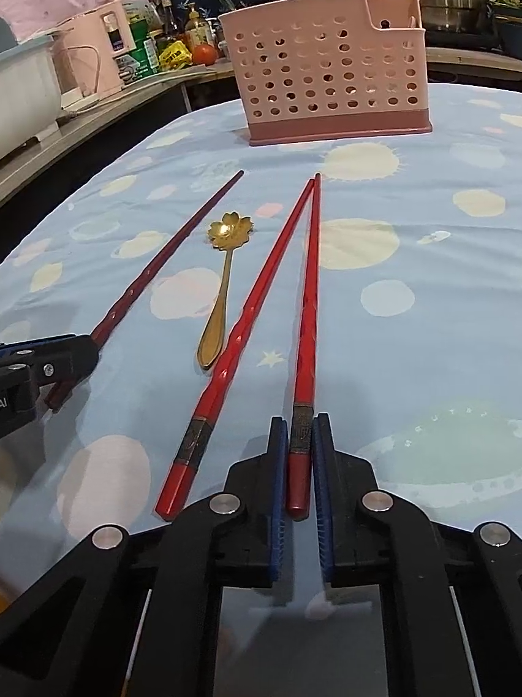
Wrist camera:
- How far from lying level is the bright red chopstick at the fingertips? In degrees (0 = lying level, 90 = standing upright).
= 1 degree
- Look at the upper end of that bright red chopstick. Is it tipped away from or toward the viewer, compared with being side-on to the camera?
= away from the viewer
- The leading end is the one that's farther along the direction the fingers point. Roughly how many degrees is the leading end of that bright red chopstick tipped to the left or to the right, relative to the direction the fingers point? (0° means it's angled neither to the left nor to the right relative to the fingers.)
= to the right by 4 degrees
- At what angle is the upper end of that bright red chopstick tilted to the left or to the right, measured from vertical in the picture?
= to the right by 4 degrees
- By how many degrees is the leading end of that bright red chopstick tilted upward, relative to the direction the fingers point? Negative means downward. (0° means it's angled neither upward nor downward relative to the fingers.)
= 32
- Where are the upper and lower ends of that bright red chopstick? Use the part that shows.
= (318, 174) and (294, 519)
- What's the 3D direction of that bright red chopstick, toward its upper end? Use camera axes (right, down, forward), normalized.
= x=0.13, y=-0.75, z=0.65
